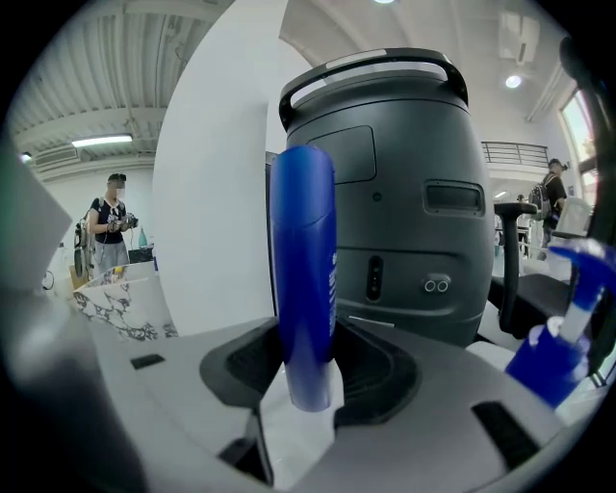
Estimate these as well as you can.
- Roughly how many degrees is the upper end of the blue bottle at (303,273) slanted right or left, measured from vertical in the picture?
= 3 deg left
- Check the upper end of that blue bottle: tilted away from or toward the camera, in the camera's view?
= Toward
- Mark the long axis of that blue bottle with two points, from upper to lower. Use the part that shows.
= (298,145) and (313,411)
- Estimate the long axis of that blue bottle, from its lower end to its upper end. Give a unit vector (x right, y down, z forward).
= (-0.04, -0.99, -0.13)
